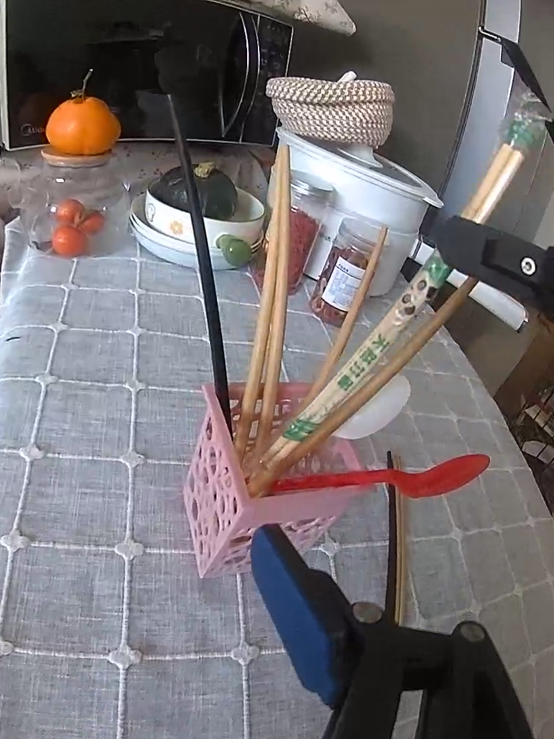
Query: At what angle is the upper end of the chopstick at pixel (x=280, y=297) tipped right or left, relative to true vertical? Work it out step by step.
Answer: Ends: upper (x=283, y=144); lower (x=261, y=450)
Axis, lower to upper (right, down, forward): x=0.13, y=-0.96, z=-0.24
Up: x=0.33, y=-0.72, z=-0.61
Result: Left by 17 deg.
